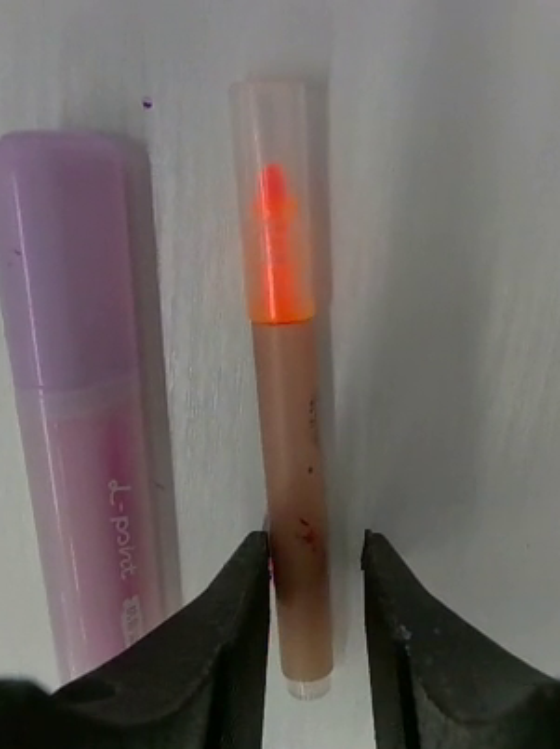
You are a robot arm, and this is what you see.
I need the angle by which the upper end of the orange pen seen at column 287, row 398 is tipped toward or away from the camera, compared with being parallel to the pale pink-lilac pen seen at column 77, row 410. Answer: away by 3°
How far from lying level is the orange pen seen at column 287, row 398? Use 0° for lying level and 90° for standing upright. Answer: 3°
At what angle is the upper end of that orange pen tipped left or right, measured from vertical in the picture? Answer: left by 4°
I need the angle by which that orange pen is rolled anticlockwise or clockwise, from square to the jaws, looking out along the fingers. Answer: anticlockwise by 3°
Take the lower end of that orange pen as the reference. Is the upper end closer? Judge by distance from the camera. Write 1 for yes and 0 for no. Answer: 1
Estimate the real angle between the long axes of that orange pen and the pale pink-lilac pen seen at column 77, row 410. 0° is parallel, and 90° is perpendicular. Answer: 5°
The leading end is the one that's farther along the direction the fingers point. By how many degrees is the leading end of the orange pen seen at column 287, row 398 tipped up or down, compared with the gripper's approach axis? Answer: up by 57°
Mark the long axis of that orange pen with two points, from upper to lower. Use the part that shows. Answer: column 266, row 82 and column 308, row 698
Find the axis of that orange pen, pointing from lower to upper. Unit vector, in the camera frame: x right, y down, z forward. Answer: [-0.07, -0.98, -0.19]
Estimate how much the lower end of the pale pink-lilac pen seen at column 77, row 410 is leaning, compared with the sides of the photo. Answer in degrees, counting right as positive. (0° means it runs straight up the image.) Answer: 7
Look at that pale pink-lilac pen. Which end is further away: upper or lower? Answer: lower
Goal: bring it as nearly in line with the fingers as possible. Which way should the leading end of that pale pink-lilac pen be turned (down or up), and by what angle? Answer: turn it down by 61°
